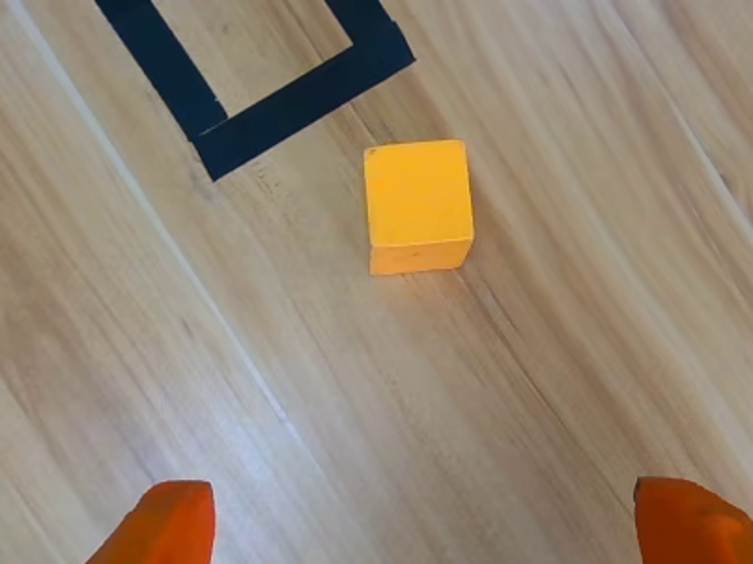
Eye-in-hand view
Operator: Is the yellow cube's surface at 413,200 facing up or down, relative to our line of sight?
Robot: Up.
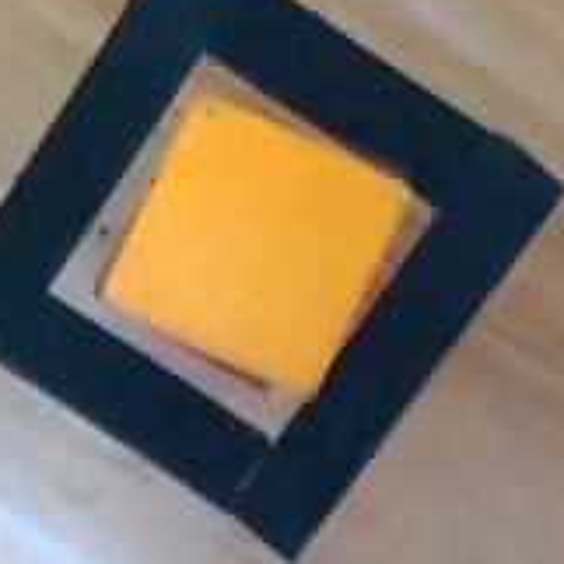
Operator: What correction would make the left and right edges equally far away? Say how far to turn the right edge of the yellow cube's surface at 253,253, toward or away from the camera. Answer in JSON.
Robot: {"turn": "away", "degrees": 1}
